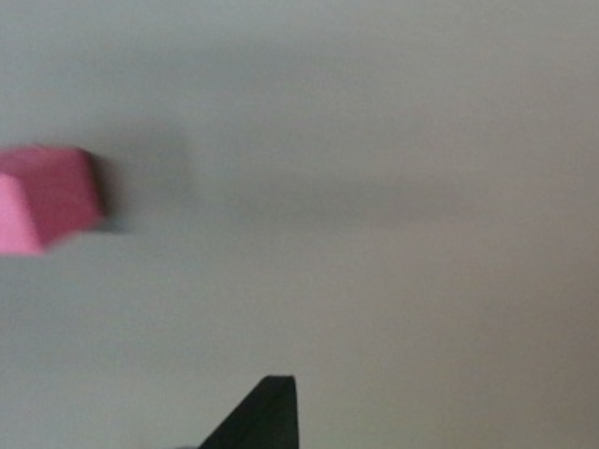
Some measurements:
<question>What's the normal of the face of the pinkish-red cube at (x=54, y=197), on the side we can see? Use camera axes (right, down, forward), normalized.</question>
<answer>[0.89, 0.05, -0.46]</answer>
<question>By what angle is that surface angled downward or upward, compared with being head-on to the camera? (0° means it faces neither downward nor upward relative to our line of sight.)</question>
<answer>Downward by 3 deg</answer>
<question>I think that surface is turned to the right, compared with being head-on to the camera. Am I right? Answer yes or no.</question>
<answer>Yes</answer>
